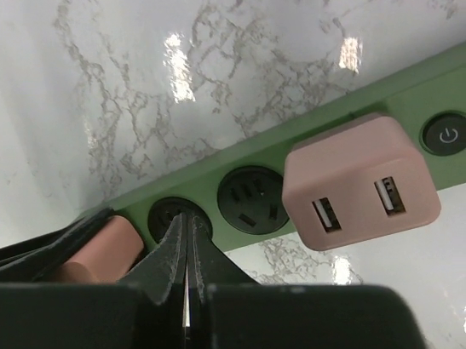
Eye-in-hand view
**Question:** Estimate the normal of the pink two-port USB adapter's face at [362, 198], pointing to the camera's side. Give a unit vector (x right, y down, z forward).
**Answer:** [-0.22, 0.40, -0.89]

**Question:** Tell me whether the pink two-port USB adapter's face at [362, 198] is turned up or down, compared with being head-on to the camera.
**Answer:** Down

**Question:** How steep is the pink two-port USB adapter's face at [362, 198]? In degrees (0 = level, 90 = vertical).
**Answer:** 2 degrees

